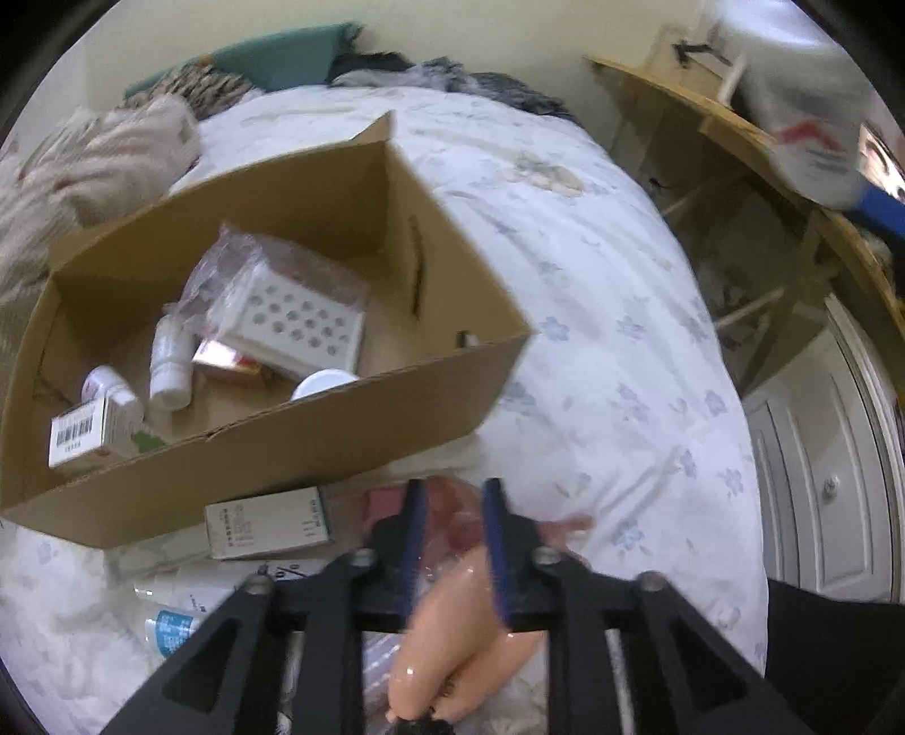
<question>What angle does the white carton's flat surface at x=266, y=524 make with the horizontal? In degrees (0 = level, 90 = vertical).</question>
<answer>8 degrees</answer>
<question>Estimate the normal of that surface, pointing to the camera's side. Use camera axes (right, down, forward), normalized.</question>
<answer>(0.25, -0.49, -0.83)</answer>
